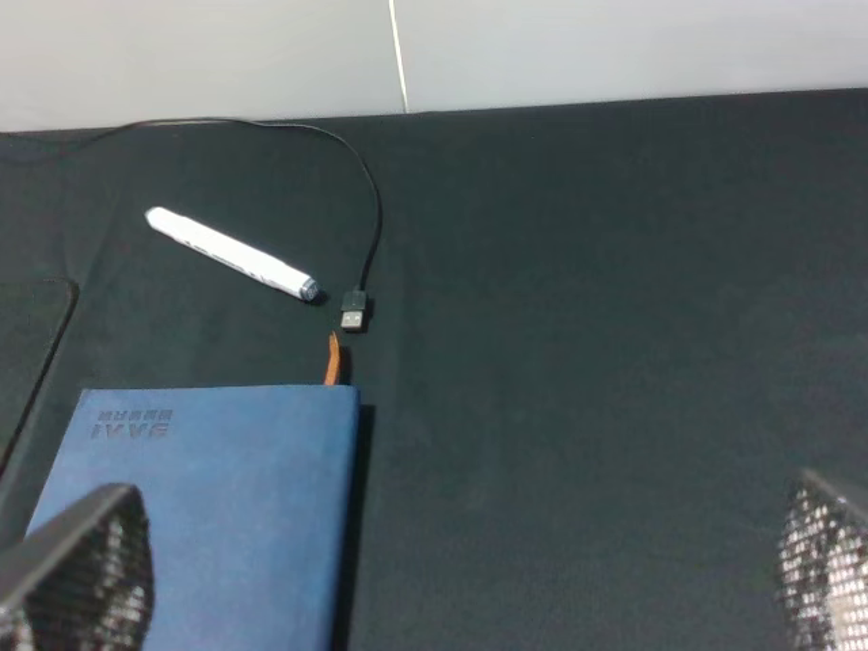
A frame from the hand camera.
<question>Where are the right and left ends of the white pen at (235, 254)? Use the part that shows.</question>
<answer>(317, 293) and (146, 211)</answer>
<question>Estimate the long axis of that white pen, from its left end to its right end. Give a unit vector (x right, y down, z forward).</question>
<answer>x=0.80, y=0.37, z=-0.47</answer>
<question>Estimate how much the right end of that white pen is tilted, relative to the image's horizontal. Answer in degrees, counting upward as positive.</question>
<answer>-26</answer>
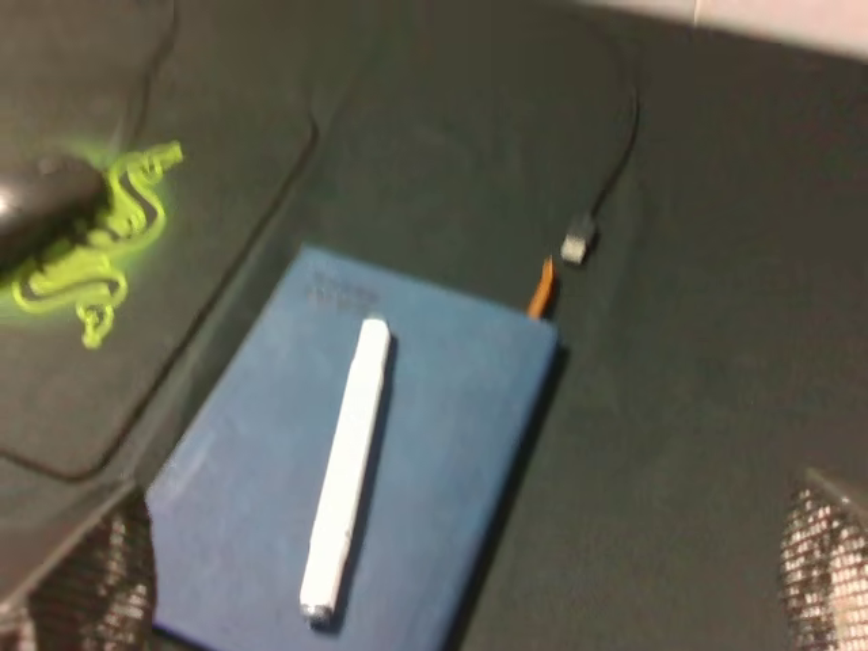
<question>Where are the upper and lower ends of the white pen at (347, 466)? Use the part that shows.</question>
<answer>(378, 318) and (313, 626)</answer>
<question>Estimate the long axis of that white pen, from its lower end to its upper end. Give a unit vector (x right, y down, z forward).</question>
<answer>x=0.13, y=-0.81, z=0.58</answer>
